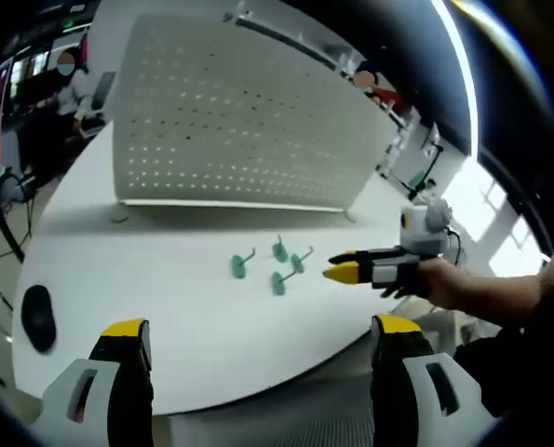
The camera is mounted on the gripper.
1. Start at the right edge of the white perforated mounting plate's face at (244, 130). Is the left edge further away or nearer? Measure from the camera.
nearer
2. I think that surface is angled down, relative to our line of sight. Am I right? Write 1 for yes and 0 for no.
1
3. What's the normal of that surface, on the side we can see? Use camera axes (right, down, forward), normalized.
[0.41, 0.69, -0.59]
